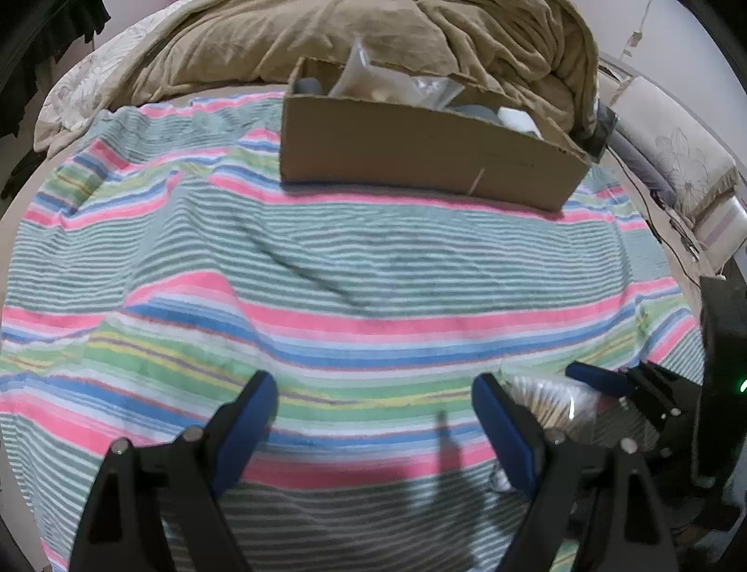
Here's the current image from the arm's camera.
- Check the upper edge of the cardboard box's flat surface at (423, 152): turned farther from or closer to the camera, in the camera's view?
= Closer.
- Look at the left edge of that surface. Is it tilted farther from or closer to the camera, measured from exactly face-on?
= Closer.
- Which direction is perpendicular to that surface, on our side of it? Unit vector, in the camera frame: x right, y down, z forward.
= x=0.11, y=0.88, z=-0.46
